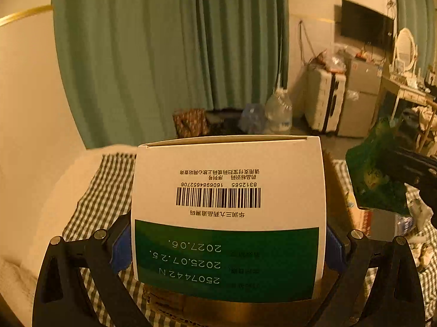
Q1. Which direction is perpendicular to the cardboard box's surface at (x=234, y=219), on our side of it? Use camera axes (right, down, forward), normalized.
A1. (-0.21, -0.19, -0.96)

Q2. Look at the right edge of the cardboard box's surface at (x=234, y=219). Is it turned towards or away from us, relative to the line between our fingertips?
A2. towards

